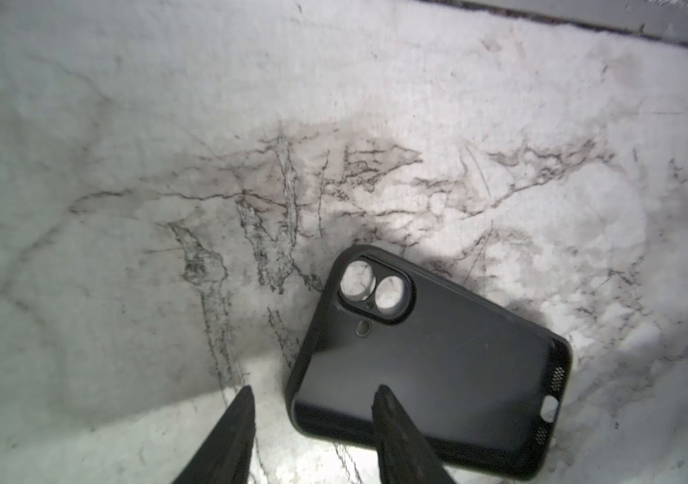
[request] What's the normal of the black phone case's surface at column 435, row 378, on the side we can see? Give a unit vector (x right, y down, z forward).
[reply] (0.39, 0.04, -0.92)
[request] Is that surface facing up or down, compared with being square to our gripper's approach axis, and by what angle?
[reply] Up by 23 deg
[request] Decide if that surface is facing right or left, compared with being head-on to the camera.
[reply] Right
